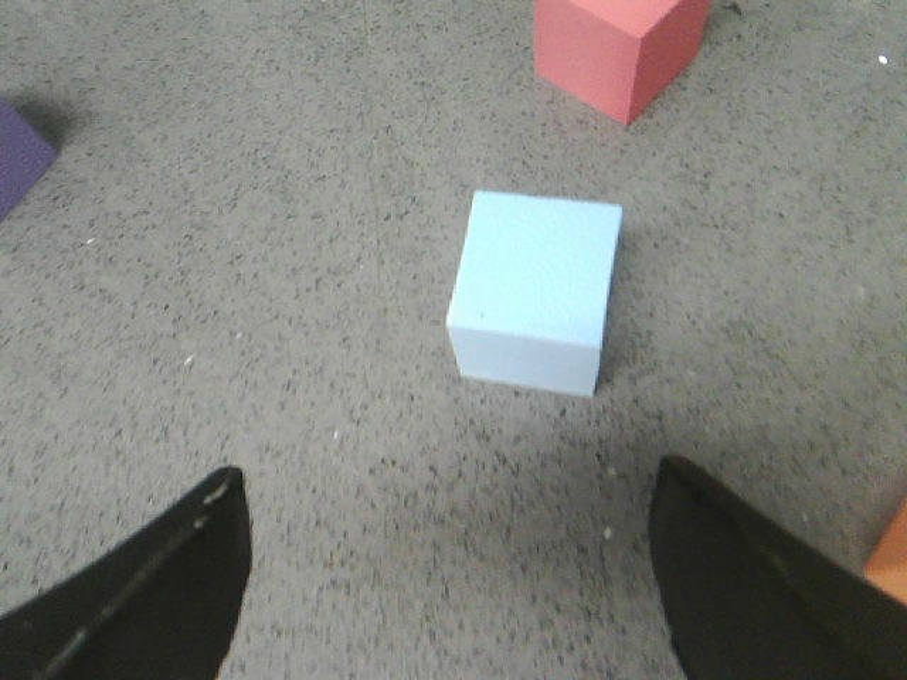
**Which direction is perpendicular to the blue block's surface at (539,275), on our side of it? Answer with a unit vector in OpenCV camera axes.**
[-0.11, -0.37, -0.92]

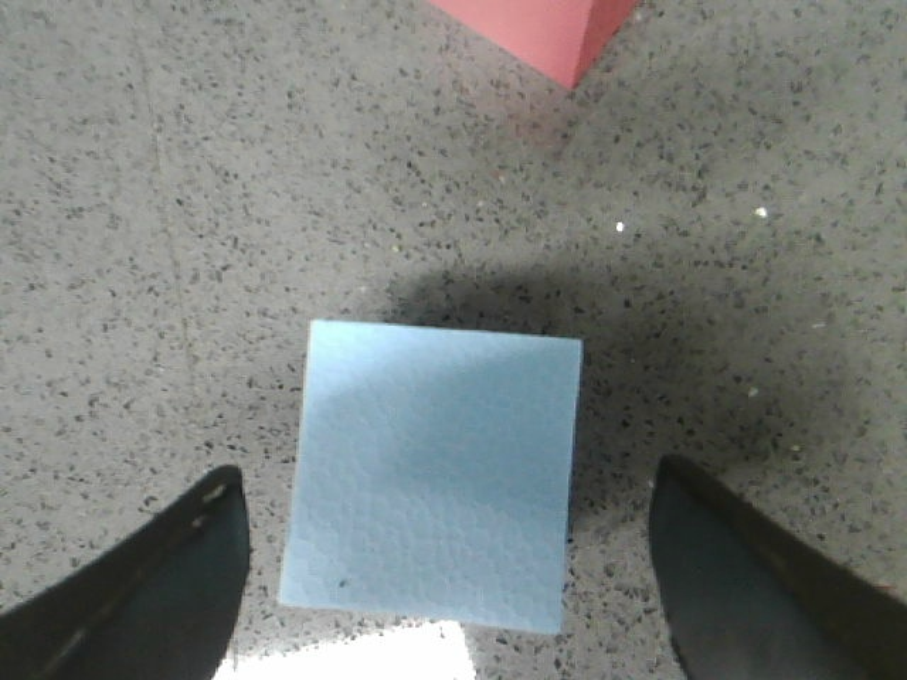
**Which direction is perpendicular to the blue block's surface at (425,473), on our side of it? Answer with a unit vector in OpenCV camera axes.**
[-0.05, -0.13, -0.99]

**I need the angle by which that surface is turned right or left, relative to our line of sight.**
5° left

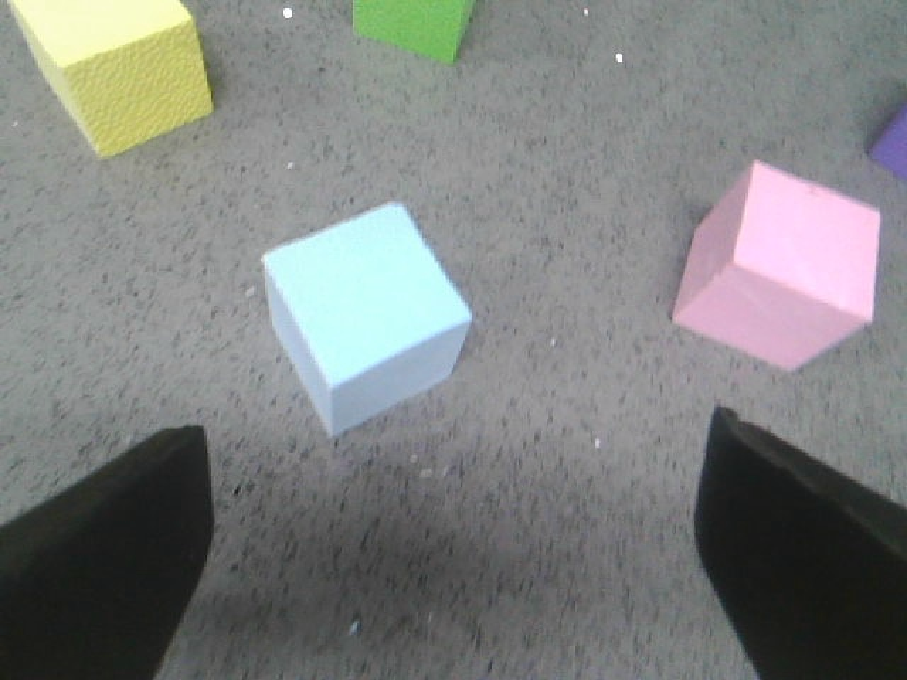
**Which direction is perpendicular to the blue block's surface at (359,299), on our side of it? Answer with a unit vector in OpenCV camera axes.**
[0.15, -0.40, -0.90]

